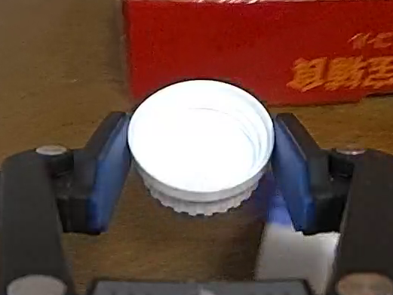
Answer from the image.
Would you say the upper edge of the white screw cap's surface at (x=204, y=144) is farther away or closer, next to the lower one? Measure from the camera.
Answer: Farther away.
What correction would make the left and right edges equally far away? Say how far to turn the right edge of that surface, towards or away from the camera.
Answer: Turn it 2° towards the camera.
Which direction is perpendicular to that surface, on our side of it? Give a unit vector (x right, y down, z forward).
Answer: x=0.02, y=-0.55, z=-0.83
